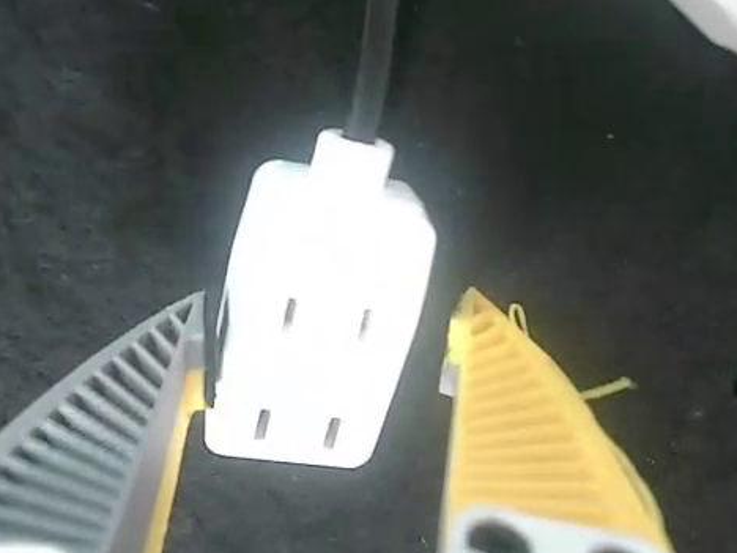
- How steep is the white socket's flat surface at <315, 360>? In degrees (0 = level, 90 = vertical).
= 3 deg.
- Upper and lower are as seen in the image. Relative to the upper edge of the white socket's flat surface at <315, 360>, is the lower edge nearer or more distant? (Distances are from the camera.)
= More distant.
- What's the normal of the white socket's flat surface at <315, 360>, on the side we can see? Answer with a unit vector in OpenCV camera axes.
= x=0.14, y=0.45, z=-0.88
